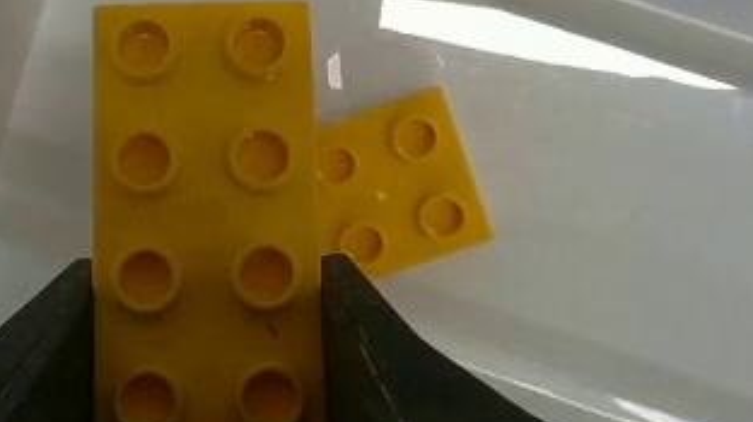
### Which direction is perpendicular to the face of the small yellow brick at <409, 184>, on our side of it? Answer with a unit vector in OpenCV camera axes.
(0.04, 0.12, -0.99)

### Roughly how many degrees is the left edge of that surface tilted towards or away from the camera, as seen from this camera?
4 deg towards

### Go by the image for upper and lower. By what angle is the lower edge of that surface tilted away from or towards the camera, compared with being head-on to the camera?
5 deg away

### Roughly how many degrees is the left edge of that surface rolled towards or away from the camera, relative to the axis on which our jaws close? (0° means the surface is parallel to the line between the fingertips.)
5 deg away

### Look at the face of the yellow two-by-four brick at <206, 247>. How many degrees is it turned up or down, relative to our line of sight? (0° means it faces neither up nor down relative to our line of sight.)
4 deg up

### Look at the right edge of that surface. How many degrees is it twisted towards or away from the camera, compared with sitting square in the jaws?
2 deg away

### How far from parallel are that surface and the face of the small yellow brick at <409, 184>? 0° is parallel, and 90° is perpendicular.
15 deg

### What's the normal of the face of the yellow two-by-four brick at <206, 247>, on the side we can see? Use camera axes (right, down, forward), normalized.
(0.15, -0.11, -0.98)

